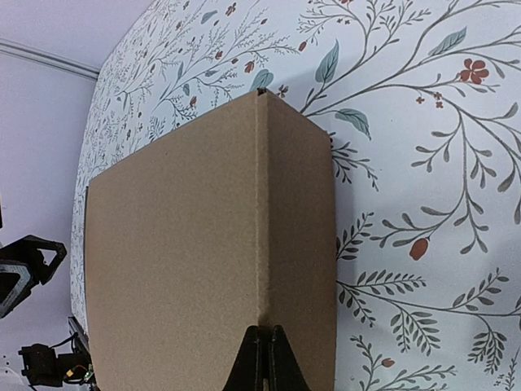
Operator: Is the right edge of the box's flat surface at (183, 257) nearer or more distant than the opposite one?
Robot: nearer
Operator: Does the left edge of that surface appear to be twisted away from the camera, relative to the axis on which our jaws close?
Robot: yes
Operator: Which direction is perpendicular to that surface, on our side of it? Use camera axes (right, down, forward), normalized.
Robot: [-0.63, -0.14, -0.77]
